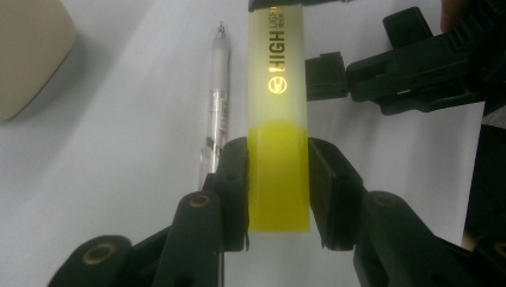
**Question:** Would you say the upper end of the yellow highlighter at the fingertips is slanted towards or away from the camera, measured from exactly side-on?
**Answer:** Away from the camera

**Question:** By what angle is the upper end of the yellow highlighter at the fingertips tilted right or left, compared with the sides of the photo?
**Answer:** 1° left

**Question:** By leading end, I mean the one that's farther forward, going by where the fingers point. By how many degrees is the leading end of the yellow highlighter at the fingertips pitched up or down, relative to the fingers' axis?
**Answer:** 60° up

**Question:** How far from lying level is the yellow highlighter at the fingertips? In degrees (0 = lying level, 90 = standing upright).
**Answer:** 2°

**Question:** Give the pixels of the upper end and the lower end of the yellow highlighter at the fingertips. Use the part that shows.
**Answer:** [276, 5] and [279, 231]

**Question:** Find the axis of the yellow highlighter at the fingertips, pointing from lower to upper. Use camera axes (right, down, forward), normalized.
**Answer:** [0.01, -0.98, 0.21]

